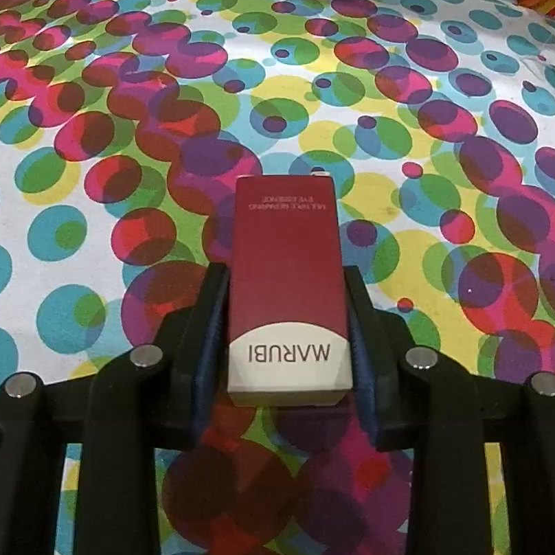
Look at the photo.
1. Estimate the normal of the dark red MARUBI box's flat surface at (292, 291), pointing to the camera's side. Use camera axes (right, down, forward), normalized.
(0.02, -0.40, -0.92)
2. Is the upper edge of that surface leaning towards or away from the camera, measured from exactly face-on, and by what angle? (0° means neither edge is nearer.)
22 deg away from the camera
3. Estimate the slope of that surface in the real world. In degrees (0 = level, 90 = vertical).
1 deg
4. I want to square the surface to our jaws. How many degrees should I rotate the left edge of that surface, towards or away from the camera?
turn it 1 deg away from the camera
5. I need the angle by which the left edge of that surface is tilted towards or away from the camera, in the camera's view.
3 deg towards the camera
